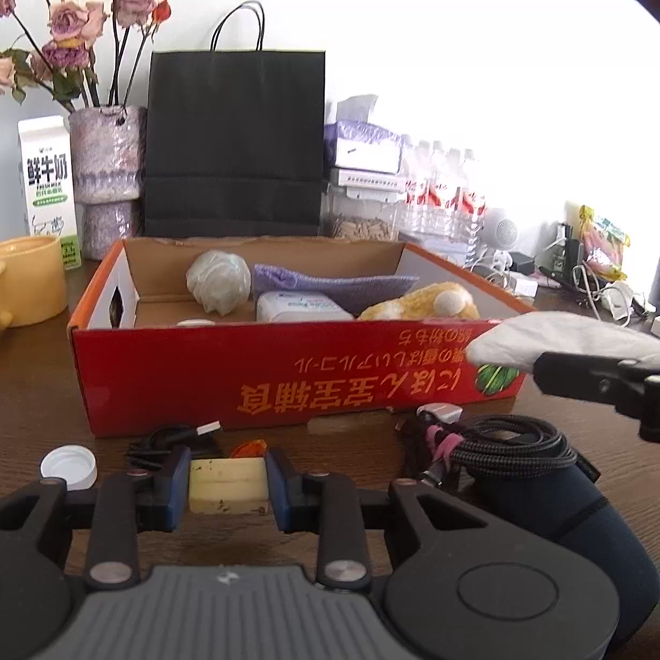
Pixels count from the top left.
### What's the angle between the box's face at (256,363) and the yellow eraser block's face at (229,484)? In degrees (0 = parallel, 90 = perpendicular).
77 degrees

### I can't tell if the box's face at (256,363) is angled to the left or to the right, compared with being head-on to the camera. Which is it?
to the right

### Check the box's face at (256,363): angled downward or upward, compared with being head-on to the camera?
downward

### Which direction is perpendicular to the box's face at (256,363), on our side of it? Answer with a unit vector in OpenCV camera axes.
(0.35, 0.46, -0.81)

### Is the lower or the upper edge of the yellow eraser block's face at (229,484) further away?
the upper edge

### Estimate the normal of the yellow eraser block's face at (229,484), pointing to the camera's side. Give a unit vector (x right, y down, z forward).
(0.10, -0.74, -0.67)

